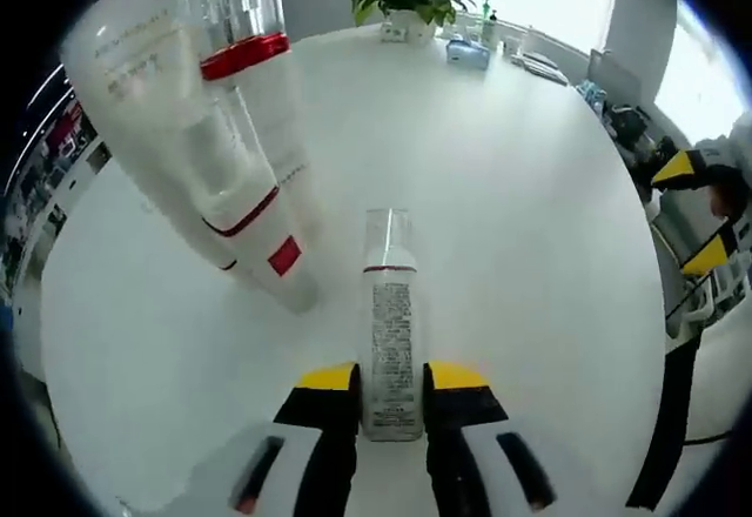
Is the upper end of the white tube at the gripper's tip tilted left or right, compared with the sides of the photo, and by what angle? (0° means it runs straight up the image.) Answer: 2° left.
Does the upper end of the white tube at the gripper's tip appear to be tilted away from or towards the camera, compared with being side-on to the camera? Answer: Away.
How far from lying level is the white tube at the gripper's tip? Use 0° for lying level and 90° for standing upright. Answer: 0°.
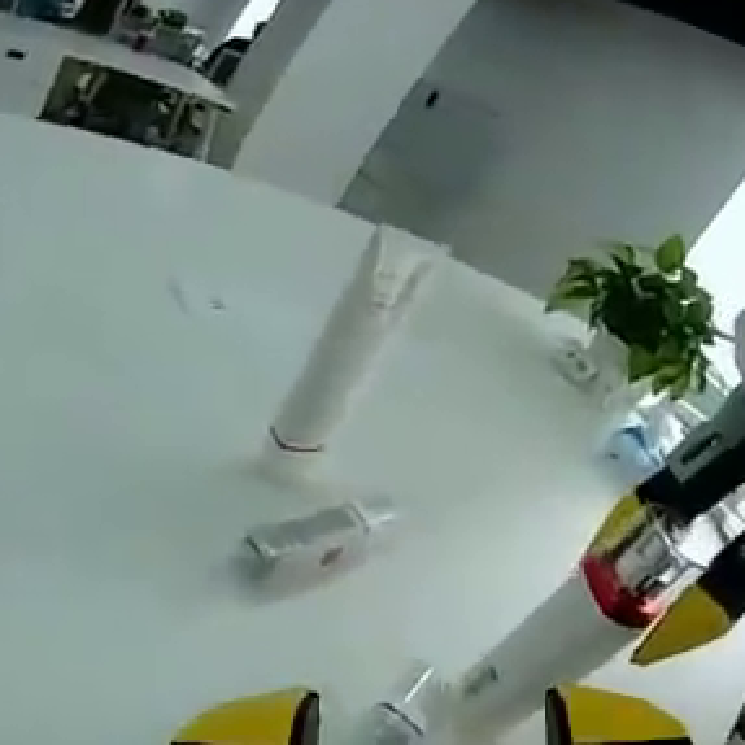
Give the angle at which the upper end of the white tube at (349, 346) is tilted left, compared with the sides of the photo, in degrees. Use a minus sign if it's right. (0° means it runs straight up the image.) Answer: -29
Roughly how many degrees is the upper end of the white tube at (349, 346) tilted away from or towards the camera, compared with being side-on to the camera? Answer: 24° towards.
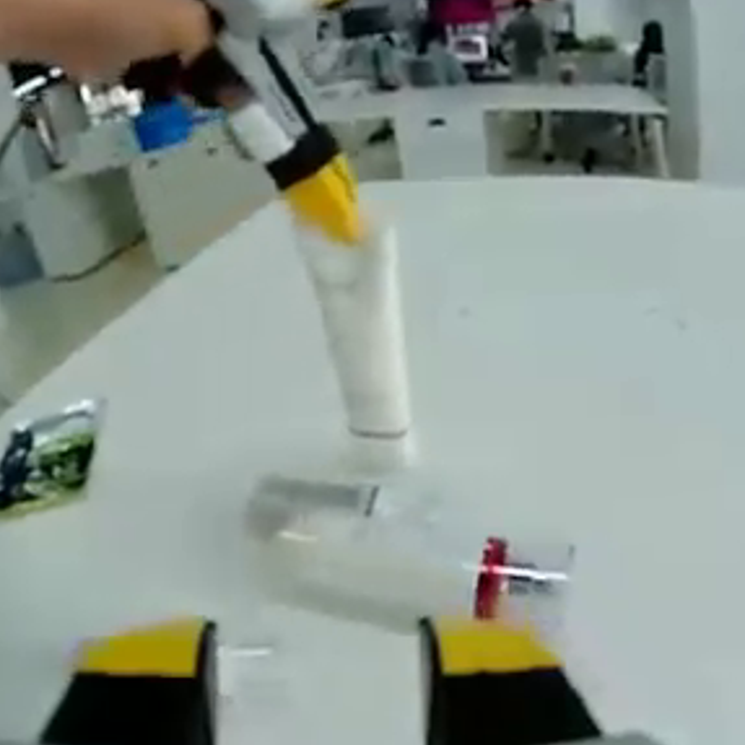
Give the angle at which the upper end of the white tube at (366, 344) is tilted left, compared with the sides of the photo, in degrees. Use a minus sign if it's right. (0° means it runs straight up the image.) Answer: 9
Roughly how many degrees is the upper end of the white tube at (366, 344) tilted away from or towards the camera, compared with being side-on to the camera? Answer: 32° towards.
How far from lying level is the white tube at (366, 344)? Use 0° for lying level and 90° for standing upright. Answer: 89°.
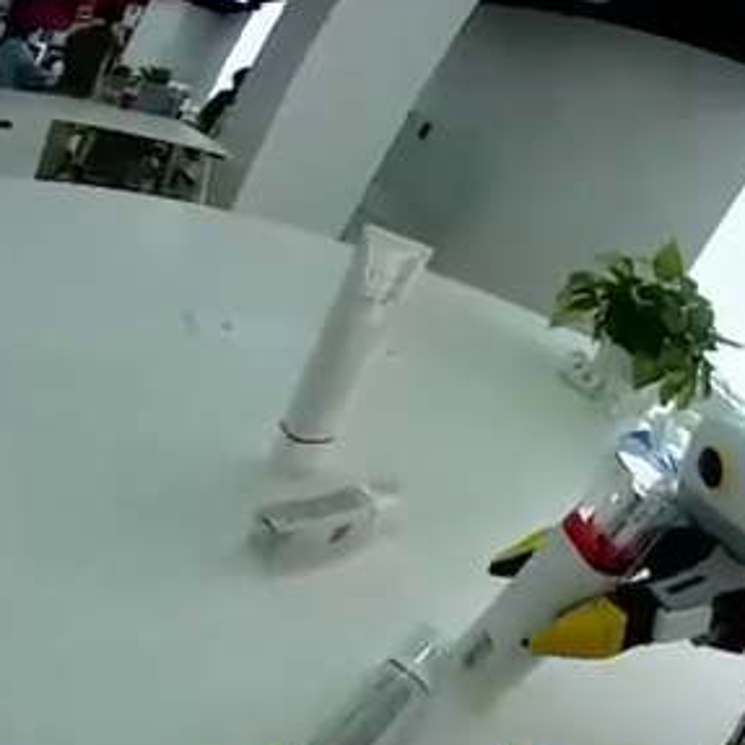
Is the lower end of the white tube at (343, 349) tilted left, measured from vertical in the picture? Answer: Yes.
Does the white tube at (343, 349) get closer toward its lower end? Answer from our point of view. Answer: No.
